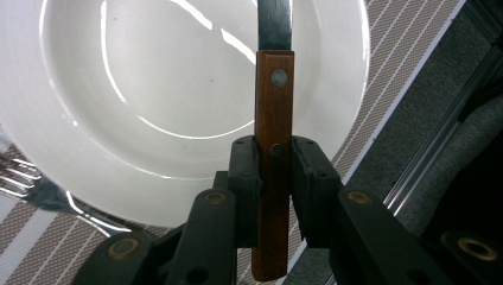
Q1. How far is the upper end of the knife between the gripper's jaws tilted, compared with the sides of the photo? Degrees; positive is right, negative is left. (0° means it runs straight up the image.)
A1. 0

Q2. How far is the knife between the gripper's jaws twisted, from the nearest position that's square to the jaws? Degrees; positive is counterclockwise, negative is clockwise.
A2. 1

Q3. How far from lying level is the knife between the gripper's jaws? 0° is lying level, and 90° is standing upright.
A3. 8°

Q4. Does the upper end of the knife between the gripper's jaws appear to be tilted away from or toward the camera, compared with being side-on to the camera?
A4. toward

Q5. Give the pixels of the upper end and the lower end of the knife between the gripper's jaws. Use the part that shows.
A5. (275, 0) and (274, 281)

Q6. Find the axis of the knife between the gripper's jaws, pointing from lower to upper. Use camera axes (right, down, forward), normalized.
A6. [-0.01, -0.98, -0.21]

